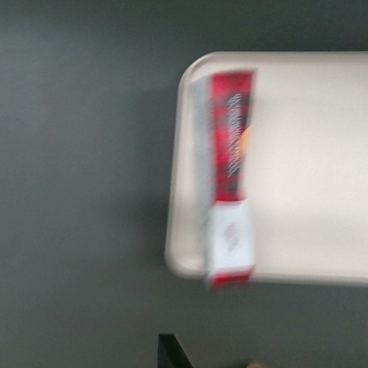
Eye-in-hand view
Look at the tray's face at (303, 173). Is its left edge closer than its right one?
Yes
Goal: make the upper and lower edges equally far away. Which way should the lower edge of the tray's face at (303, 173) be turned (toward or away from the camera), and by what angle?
Turn it 8° toward the camera
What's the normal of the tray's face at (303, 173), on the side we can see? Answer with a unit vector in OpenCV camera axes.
[0.21, 0.14, -0.97]
